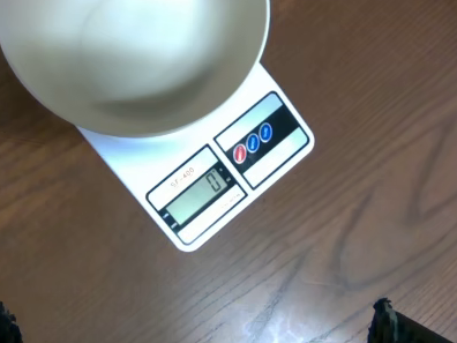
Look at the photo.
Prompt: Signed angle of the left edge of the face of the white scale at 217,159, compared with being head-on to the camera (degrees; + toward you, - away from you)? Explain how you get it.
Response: Normal (right, down, forward): x=0.23, y=-0.04, z=-0.97
Result: 12

